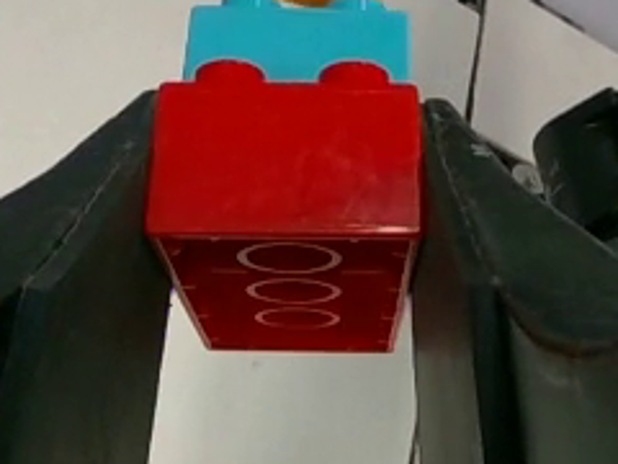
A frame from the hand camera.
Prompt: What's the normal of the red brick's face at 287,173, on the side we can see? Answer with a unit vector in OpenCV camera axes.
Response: [-0.05, -0.18, -0.98]

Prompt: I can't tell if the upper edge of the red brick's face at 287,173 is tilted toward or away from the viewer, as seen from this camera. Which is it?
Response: away

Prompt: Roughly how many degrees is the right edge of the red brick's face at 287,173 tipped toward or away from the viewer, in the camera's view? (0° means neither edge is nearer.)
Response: toward by 4 deg

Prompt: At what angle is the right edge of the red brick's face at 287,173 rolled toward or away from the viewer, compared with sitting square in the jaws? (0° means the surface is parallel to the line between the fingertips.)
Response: toward by 2 deg

